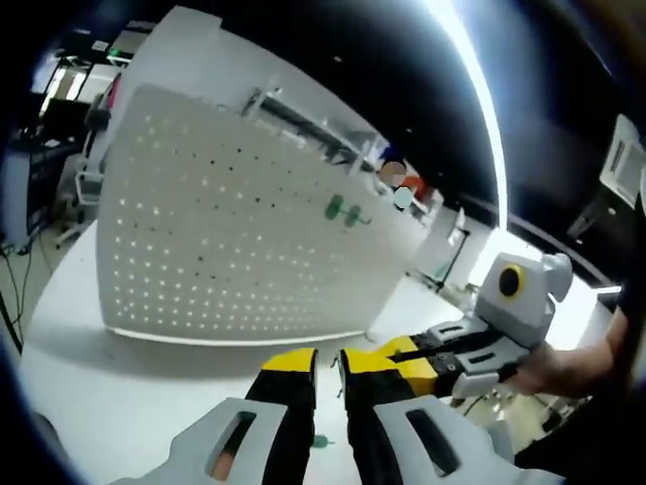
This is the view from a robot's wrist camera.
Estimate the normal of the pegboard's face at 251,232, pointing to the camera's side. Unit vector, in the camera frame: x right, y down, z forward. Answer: [0.53, 0.43, -0.73]
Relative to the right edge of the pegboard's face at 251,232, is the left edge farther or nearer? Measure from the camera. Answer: nearer
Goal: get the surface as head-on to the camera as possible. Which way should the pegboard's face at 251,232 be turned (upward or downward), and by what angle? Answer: turn it 24° up
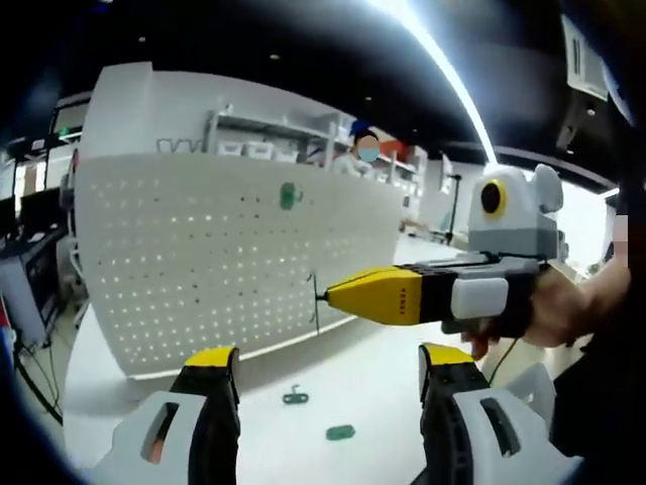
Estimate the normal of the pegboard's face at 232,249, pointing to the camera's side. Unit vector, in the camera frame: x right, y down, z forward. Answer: [0.62, 0.27, -0.73]
